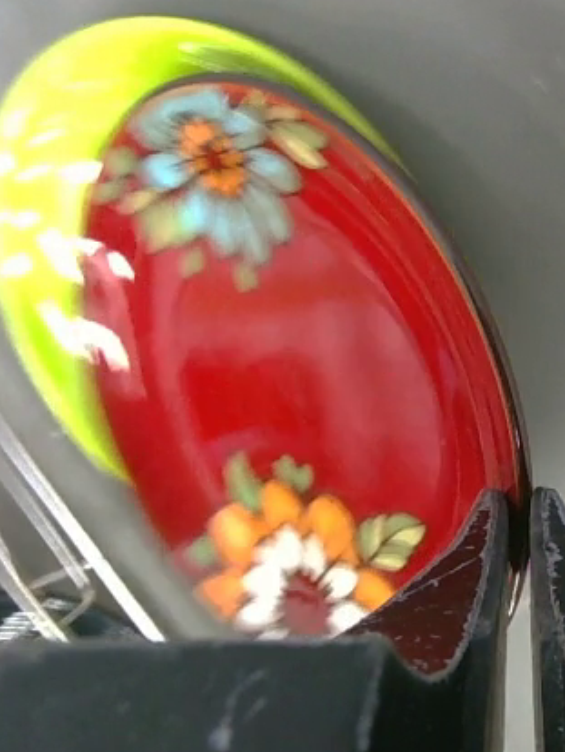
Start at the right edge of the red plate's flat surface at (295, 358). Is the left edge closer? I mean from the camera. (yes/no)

No

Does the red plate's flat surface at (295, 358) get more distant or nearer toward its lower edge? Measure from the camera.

More distant

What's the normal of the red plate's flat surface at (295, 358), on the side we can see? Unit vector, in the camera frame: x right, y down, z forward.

(-0.60, 0.27, -0.75)

